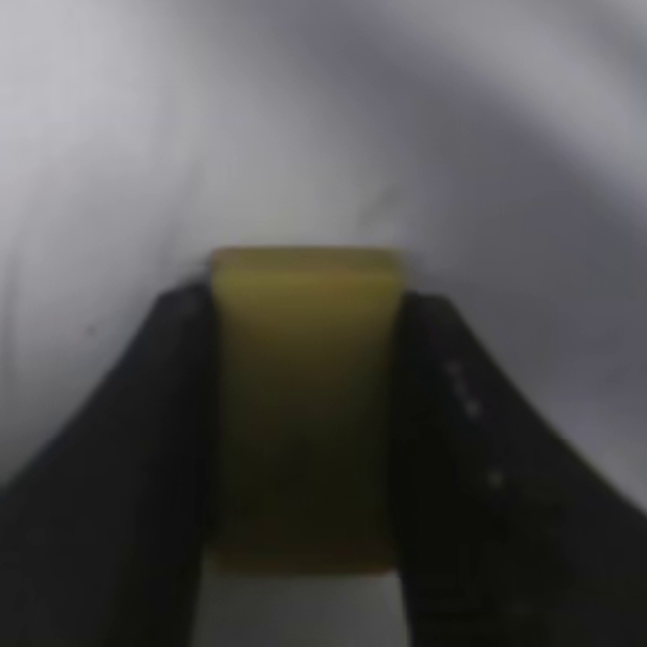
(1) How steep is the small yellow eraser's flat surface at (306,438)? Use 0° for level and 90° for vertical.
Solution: 5 degrees
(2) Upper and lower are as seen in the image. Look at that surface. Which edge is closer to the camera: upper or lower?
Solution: the upper edge
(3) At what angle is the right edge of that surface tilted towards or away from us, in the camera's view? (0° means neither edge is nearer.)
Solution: away from us by 2 degrees
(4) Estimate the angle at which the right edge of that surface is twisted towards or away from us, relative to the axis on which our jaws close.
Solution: away from us by 1 degree
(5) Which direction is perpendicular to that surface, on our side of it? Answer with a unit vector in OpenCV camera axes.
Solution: [0.05, 0.28, -0.96]
